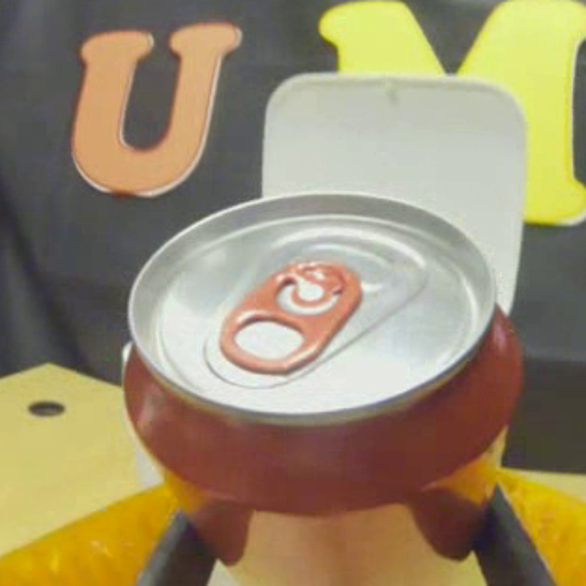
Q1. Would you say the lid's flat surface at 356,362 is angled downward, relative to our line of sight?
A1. no

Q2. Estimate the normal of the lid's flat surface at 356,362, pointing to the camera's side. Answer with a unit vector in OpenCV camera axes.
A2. x=-0.13, y=-0.64, z=-0.76

